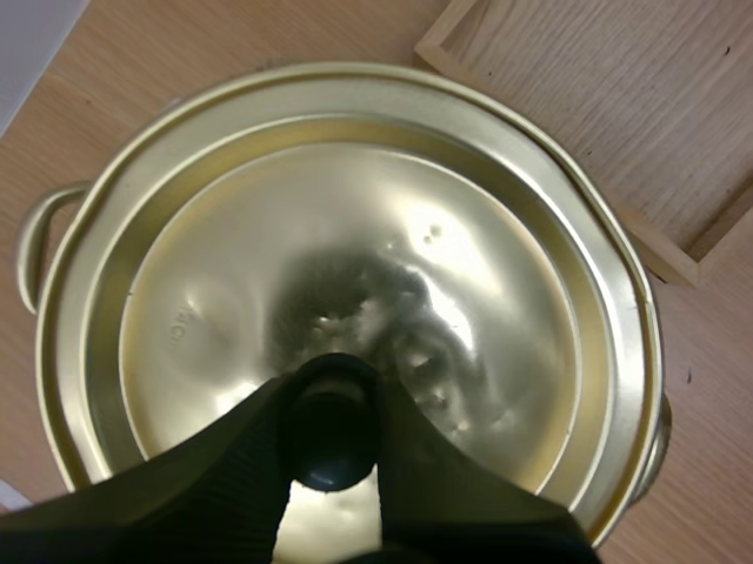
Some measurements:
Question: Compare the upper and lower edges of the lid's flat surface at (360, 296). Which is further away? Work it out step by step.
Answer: Normal (right, down, forward): x=-0.07, y=0.13, z=-0.99
Result: the lower edge

